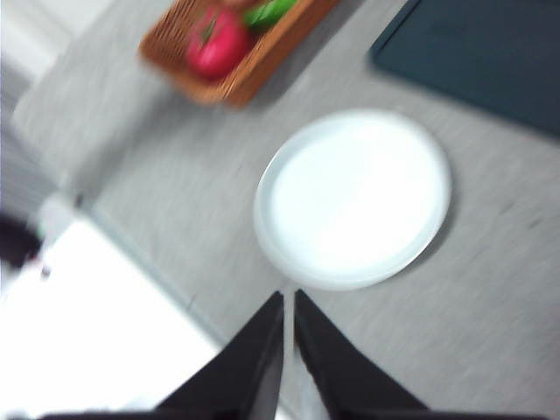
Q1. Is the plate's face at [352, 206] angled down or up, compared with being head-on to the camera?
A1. up

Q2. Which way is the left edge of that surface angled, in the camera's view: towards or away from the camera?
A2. away from the camera

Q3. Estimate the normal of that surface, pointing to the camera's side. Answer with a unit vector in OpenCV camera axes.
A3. [-0.37, -0.38, -0.85]

